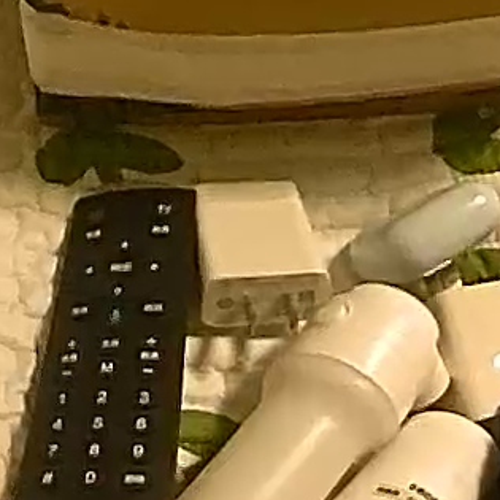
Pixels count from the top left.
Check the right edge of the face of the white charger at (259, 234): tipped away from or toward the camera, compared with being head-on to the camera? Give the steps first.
Normal (right, down, forward): x=0.12, y=-0.72, z=-0.68
Result: Away.
